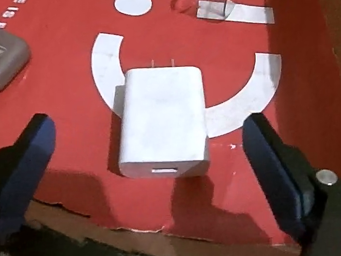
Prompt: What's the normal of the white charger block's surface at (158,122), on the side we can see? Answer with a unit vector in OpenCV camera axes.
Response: [-0.01, -0.46, -0.89]

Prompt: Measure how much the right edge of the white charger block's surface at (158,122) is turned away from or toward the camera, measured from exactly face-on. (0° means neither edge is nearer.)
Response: toward the camera by 3 degrees

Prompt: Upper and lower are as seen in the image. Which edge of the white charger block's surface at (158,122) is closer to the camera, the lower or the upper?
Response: the lower edge

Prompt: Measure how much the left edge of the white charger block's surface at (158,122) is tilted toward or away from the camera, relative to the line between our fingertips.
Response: away from the camera by 4 degrees

